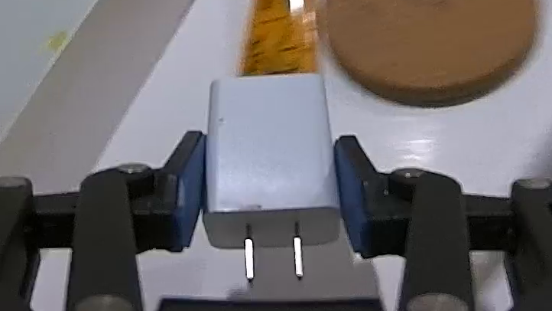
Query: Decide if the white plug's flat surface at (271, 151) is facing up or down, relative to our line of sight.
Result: Up.
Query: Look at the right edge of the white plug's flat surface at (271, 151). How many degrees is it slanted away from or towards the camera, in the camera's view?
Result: 3 degrees towards the camera.
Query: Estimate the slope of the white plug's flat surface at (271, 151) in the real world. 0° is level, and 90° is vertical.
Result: 14 degrees.
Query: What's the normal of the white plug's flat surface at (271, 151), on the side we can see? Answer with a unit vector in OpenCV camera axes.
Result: [-0.04, -0.60, -0.80]
